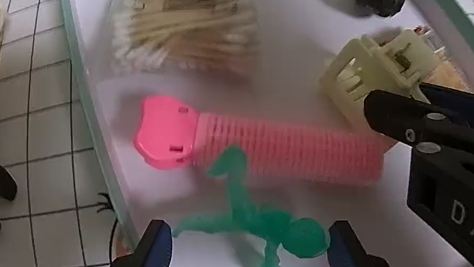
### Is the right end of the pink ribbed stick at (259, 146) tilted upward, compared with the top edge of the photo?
No.

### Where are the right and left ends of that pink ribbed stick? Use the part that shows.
(383, 165) and (135, 127)

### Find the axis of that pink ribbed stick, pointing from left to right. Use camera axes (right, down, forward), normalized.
[0.99, 0.15, 0.04]

